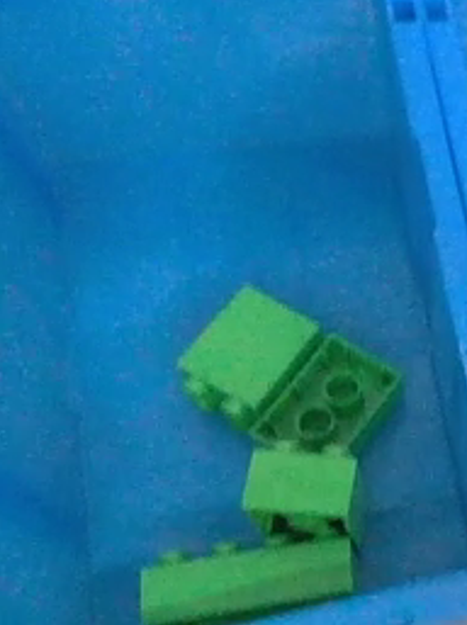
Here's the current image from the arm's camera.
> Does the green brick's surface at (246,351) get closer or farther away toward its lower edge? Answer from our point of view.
closer
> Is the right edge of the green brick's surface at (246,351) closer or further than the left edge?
closer
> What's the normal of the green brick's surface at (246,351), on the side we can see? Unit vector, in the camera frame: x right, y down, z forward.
(-0.20, -0.41, -0.89)
